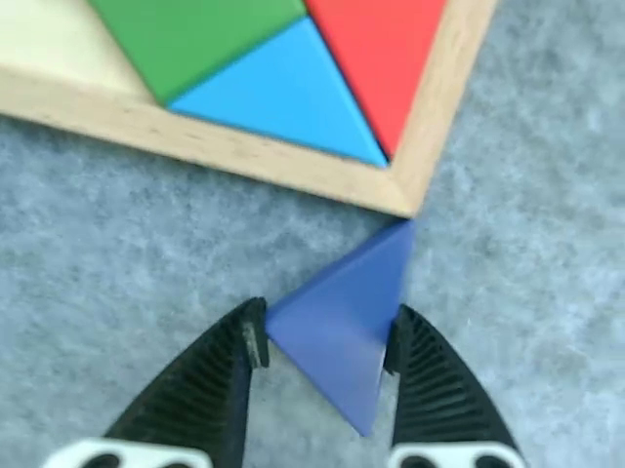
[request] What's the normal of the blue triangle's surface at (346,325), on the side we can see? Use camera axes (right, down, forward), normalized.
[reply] [0.00, 0.37, -0.93]
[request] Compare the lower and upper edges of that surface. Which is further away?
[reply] lower
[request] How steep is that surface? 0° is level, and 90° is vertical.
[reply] 3°
